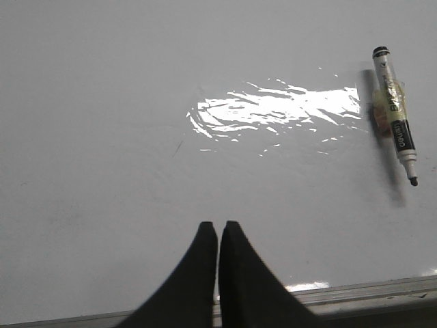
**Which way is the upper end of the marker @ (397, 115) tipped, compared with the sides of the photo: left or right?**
left

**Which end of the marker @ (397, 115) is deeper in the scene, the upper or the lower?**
upper

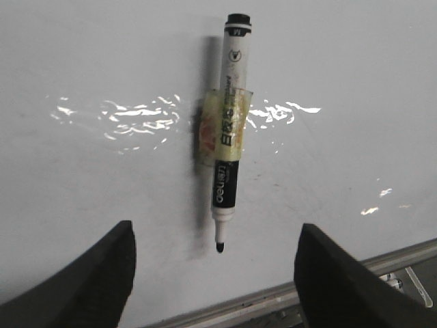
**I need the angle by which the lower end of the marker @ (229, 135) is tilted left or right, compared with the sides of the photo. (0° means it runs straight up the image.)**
left by 5 degrees

